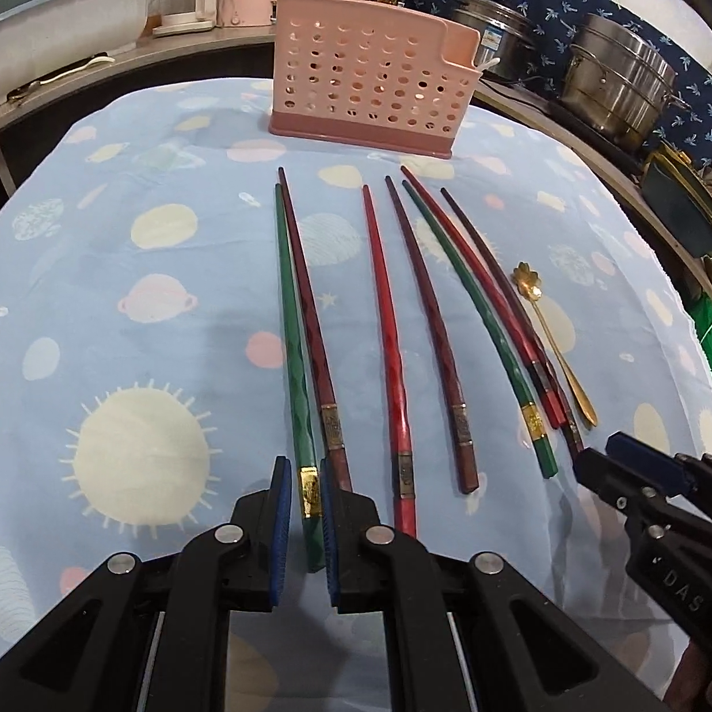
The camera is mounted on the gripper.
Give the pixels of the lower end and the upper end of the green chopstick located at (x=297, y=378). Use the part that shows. (x=318, y=572) and (x=278, y=183)
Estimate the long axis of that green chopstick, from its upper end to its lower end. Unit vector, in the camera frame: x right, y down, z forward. [0.17, 0.85, -0.50]
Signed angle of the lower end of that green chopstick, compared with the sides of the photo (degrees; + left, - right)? -6
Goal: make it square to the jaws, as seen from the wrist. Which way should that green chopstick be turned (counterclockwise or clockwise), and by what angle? Turn it clockwise by 8°
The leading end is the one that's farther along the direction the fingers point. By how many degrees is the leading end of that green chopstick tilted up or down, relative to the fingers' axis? Up by 46°
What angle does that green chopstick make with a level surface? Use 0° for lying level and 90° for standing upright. 1°
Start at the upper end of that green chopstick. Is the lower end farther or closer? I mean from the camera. Closer
